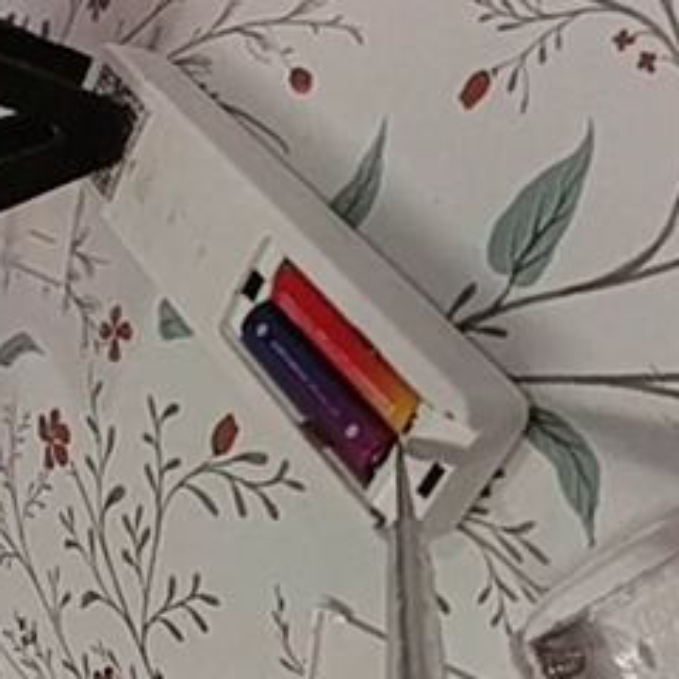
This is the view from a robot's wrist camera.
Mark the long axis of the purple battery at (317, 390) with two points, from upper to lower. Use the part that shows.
(250, 313) and (384, 466)

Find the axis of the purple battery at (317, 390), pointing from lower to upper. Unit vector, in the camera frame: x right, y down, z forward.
x=-0.57, y=-0.62, z=0.54

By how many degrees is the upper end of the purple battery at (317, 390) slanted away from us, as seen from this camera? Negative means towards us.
32

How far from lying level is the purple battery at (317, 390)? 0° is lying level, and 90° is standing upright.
2°

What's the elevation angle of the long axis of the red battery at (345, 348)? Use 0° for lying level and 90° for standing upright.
2°

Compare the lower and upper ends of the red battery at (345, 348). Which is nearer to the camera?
Lower

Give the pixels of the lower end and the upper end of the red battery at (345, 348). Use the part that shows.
(415, 422) and (274, 273)

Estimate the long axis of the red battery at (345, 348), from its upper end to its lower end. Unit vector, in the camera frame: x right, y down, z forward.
x=0.58, y=0.61, z=-0.54

